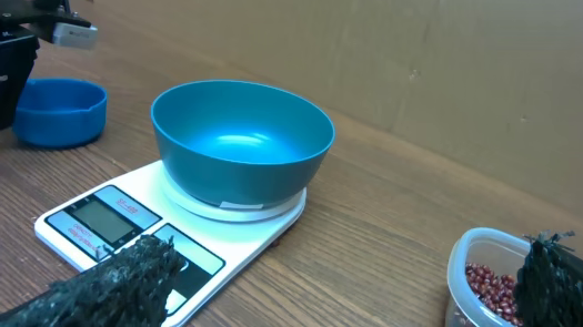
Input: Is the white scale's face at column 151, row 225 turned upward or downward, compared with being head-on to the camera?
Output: Up
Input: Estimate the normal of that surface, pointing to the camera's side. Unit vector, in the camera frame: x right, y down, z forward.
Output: (0.13, -0.78, -0.61)
